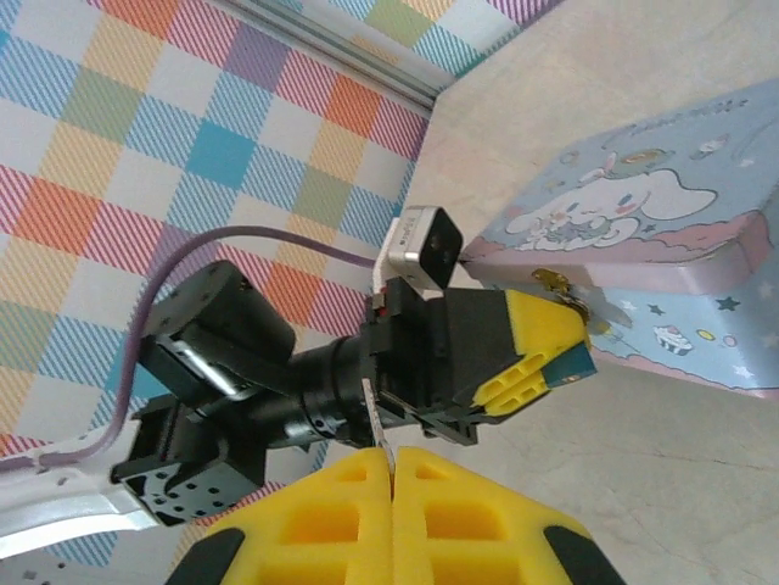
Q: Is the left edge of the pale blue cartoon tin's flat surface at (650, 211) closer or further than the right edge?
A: further
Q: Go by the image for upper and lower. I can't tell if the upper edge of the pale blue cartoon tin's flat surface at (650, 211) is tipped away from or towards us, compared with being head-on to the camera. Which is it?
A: away
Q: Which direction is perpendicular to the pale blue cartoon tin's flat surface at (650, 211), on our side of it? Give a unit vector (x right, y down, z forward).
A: [-0.63, -0.71, -0.32]
